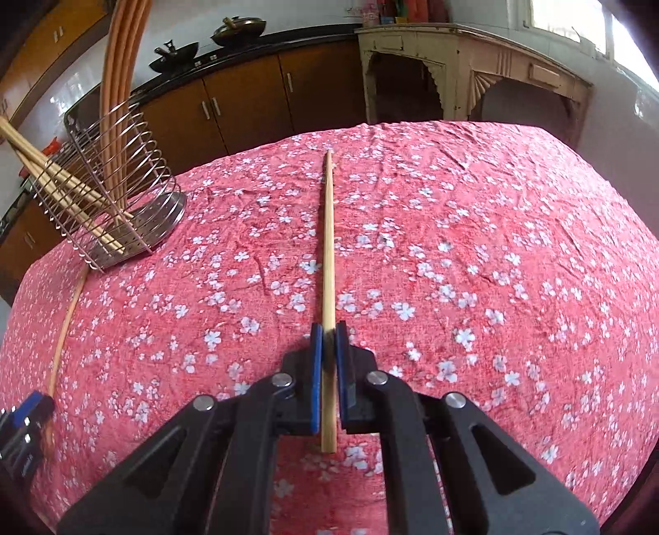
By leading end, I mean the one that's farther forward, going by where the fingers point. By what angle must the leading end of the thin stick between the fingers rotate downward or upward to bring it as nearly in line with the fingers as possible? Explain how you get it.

Ends: upper column 328, row 150; lower column 328, row 452
Axis, lower to upper (right, down, forward): x=0.00, y=-0.78, z=0.62
Fingers: x=-0.01, y=-0.25, z=0.97
Result: Turn it 37 deg downward

